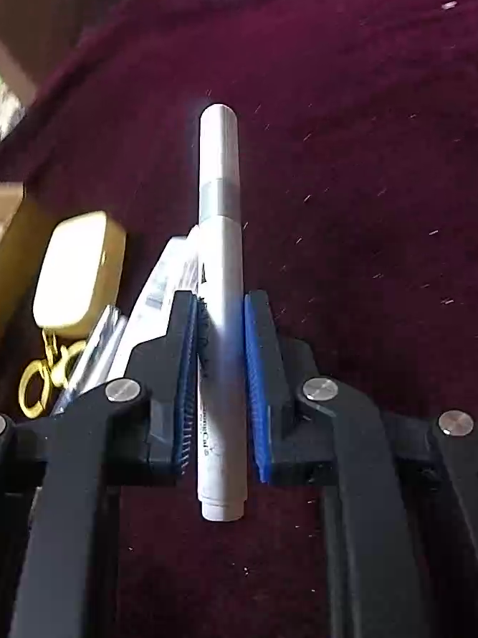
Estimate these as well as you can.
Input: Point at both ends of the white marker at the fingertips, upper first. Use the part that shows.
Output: <219, 104> and <227, 522>
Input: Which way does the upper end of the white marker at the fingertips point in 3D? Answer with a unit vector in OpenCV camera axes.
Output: [-0.03, -0.97, 0.23]
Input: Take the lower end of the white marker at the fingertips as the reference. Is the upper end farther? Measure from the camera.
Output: Yes.
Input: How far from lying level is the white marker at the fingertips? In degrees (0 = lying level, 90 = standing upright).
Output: 10 degrees.
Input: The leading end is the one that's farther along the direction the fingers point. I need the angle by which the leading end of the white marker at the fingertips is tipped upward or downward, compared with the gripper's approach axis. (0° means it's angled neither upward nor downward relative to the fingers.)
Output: 45 degrees up.
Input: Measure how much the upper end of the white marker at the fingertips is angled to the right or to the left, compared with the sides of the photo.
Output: 1 degree left.
